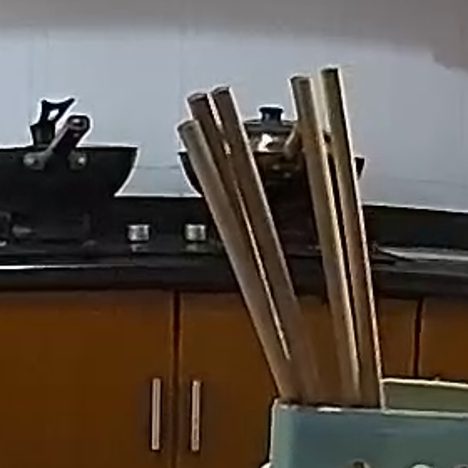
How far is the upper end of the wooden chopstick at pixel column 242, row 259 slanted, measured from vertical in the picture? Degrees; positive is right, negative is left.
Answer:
-20
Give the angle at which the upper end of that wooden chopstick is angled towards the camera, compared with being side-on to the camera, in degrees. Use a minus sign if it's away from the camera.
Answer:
20
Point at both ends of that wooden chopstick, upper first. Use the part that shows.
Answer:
column 188, row 118 and column 293, row 402
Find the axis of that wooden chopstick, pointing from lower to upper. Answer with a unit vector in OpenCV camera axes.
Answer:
(-0.32, -0.89, -0.31)
